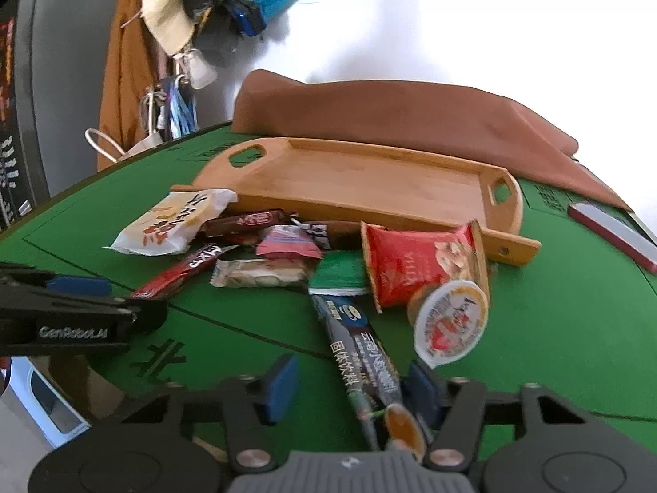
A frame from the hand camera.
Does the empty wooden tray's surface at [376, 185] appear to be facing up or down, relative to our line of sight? Up.
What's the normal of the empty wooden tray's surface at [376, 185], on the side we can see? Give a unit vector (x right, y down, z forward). (0.00, -0.86, -0.52)
